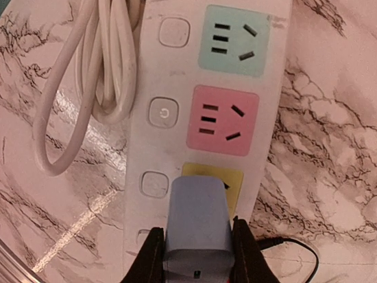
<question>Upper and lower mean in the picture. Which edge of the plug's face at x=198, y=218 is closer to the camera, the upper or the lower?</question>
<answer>Lower</answer>
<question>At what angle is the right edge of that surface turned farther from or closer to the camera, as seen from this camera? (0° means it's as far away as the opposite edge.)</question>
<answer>5 deg farther</answer>
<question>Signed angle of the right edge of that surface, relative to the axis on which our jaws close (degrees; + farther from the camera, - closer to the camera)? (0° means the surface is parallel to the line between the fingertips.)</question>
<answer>3</answer>
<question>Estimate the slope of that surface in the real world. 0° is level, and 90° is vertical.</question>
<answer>77 deg</answer>
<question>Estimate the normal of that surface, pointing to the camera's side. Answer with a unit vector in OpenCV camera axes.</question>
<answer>x=0.04, y=-0.87, z=-0.48</answer>
